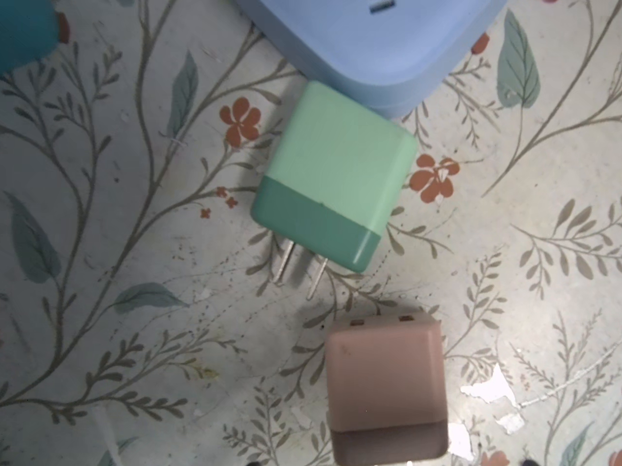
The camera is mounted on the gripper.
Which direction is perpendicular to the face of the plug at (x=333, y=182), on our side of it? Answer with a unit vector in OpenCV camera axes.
(-0.15, -0.07, -0.99)

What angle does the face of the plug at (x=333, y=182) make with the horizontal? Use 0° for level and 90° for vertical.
2 degrees.

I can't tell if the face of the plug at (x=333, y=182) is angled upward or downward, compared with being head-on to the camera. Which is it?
Up.

